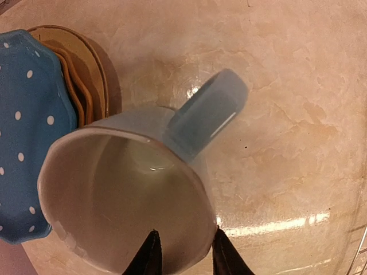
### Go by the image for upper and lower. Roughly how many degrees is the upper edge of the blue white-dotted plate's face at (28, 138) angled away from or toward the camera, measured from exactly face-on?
5 deg toward the camera

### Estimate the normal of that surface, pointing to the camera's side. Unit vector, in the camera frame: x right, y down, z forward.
(0.05, 0.06, -1.00)

